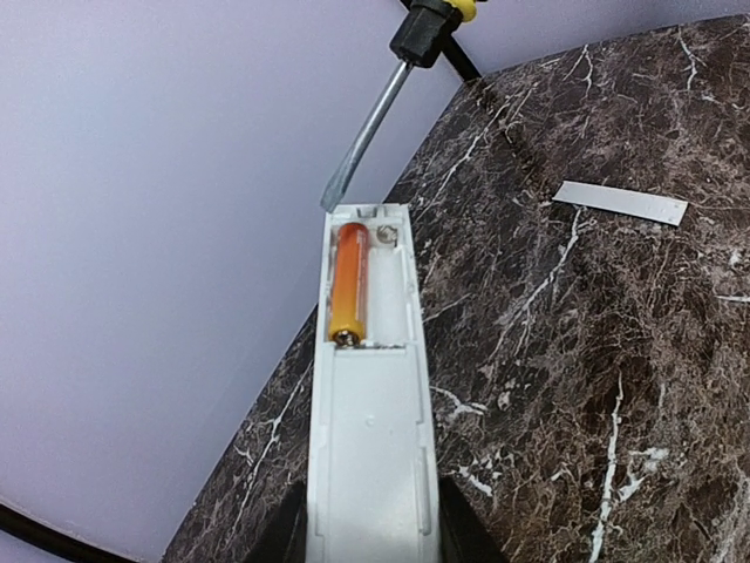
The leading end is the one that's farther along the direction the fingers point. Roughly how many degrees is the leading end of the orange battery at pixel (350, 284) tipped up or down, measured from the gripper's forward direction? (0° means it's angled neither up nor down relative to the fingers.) 25 degrees up
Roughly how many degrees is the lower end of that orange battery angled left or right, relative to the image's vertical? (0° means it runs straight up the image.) 5 degrees left
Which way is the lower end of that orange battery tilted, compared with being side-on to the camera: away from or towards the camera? towards the camera
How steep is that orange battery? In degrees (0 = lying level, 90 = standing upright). 4 degrees
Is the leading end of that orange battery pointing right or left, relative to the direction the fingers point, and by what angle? 3 degrees right
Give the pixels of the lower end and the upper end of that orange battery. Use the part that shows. (344, 345) and (356, 223)
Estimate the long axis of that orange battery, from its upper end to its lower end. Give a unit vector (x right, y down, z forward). x=-0.03, y=0.75, z=-0.66
